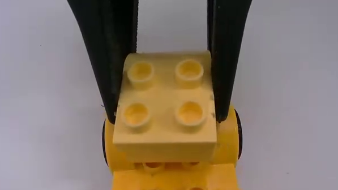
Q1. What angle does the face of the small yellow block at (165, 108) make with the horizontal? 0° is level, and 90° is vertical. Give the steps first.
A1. Normal (right, down, forward): (-0.06, -0.55, -0.83)
Up: (-0.07, -0.66, -0.74)
Result: 8 degrees

